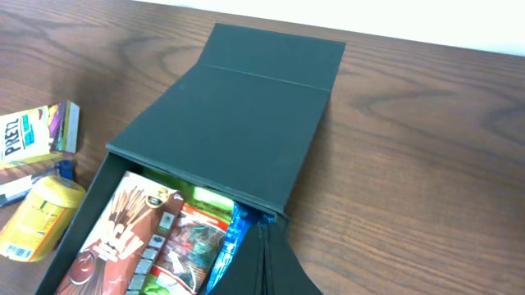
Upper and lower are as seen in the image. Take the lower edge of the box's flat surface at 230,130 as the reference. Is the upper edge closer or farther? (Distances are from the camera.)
farther
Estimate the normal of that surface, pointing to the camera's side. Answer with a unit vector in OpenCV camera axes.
[-0.01, -0.67, -0.74]
